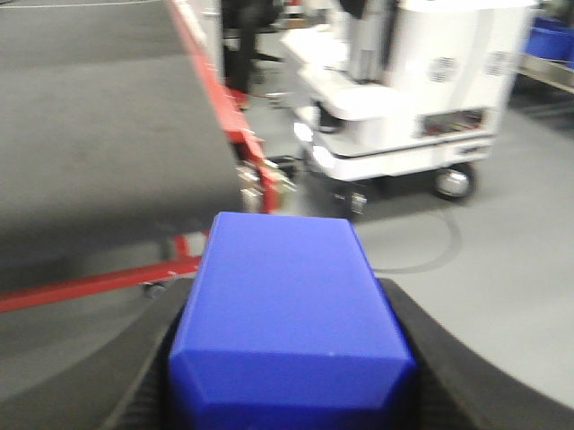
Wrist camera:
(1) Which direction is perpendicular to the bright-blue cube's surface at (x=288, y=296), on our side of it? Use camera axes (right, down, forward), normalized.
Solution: x=0.07, y=-0.90, z=-0.43
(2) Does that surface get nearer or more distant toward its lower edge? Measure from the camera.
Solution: nearer
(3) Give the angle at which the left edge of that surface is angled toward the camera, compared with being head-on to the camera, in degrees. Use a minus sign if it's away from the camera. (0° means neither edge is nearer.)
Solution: 7
